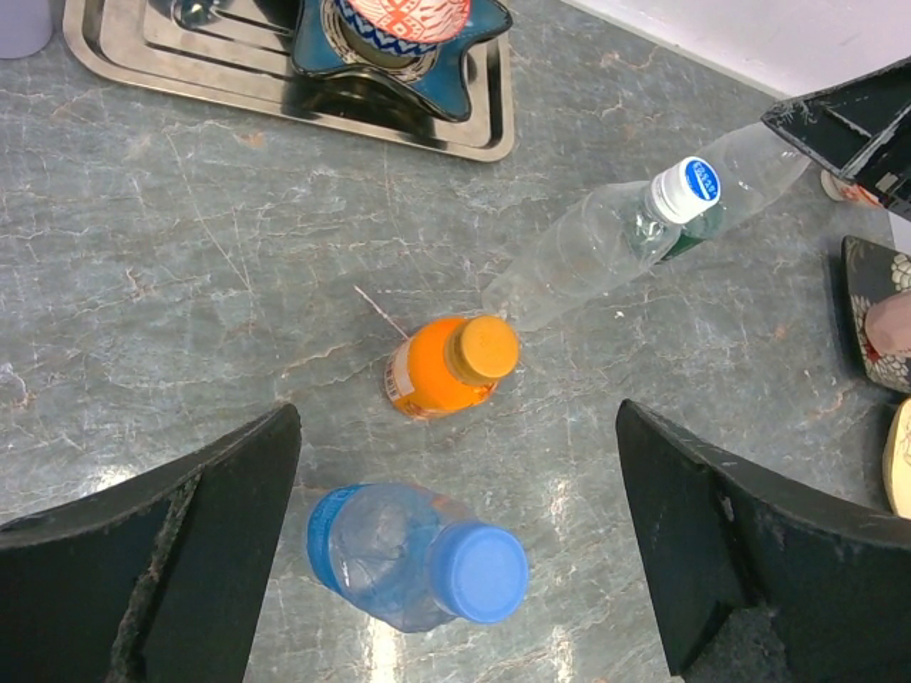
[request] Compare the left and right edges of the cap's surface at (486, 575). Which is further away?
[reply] The right edge.
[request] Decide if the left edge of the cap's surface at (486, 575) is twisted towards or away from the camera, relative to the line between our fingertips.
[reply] Towards the camera.
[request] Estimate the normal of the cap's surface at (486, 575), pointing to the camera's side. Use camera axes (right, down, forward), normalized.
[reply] [0.37, -0.19, -0.91]
